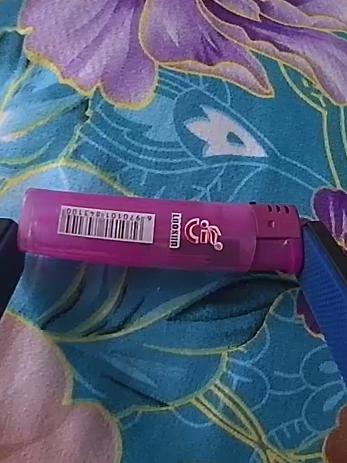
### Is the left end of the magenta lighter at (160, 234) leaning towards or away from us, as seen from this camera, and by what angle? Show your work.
Ends: left (19, 217); right (303, 242)
Axis, right to left (right, down, forward): (-0.99, -0.09, -0.09)
Result: 4° towards.

